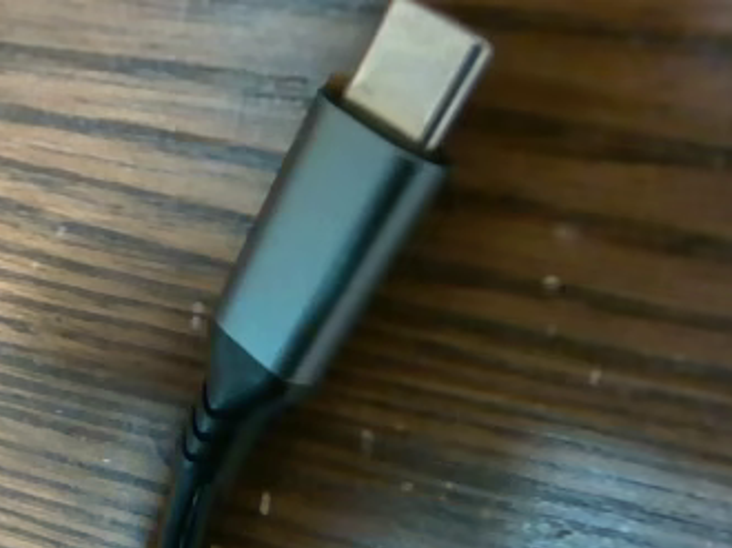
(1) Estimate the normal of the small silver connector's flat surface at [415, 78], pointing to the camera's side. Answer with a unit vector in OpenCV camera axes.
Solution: x=-0.21, y=0.25, z=-0.94
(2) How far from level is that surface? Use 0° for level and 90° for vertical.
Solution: 9 deg
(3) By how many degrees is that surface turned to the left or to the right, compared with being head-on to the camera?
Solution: left by 9 deg
